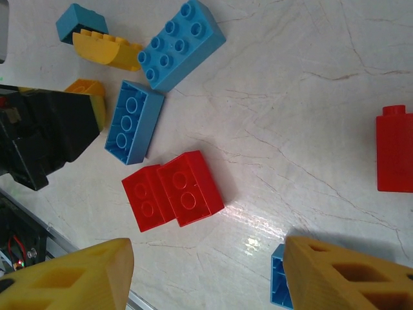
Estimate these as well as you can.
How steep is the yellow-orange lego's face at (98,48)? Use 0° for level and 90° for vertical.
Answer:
2 degrees
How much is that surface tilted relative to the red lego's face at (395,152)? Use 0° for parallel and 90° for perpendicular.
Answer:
3 degrees
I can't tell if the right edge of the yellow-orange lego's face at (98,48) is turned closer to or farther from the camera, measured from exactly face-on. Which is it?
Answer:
closer to the camera
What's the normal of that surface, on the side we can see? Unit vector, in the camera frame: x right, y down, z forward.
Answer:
x=-0.51, y=0.13, z=-0.85
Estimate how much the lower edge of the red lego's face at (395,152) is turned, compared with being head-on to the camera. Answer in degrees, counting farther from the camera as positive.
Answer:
4
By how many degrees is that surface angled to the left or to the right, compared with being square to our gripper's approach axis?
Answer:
34 degrees to the left
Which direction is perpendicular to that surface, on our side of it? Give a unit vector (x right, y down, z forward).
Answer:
x=-0.53, y=0.08, z=-0.85
